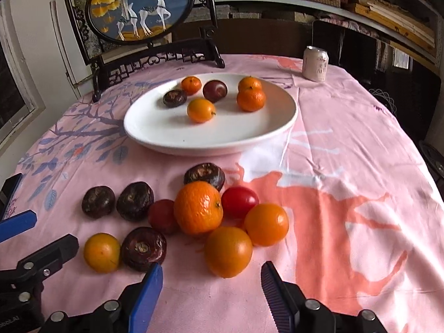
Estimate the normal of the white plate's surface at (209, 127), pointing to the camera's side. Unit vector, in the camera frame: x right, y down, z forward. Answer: [-0.05, -0.71, -0.70]
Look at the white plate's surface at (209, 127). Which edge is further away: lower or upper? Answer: the upper edge
